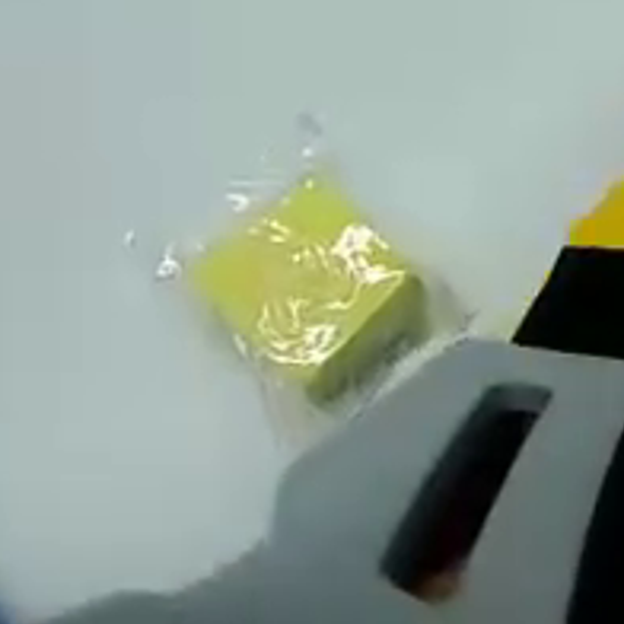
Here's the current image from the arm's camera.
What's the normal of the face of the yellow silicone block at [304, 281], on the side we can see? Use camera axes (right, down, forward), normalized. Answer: [-0.12, -0.27, -0.96]
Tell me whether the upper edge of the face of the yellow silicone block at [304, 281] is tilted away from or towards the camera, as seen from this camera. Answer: away
